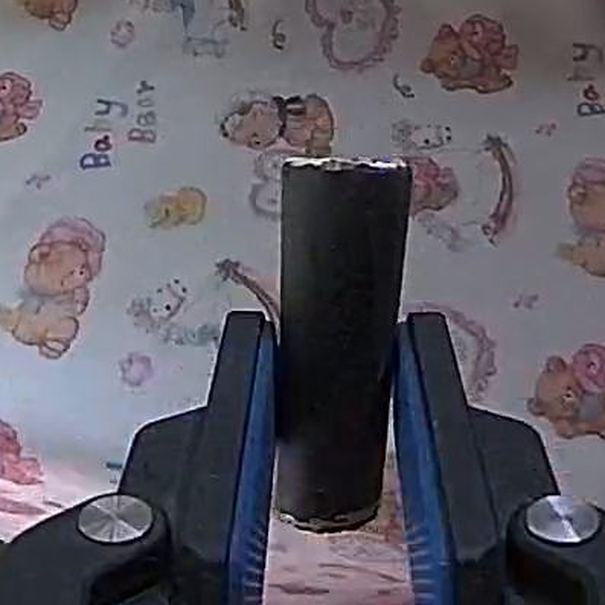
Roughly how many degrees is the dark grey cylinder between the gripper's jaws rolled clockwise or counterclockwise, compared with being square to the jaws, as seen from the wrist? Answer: 2 degrees clockwise.
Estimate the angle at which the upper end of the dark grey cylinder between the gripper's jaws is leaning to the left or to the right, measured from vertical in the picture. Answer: 3 degrees to the right.
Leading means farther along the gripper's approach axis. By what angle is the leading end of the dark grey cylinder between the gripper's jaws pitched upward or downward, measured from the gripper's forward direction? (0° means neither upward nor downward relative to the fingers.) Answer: 75 degrees upward.
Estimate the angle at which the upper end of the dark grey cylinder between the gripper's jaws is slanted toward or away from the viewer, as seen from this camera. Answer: 16 degrees toward the viewer.
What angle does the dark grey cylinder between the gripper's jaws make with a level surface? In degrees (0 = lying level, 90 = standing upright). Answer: 45 degrees.
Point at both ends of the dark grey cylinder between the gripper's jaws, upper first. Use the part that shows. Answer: (347, 160) and (329, 530)
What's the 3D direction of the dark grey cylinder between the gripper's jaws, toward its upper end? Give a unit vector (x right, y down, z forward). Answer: (0.04, -0.97, -0.23)
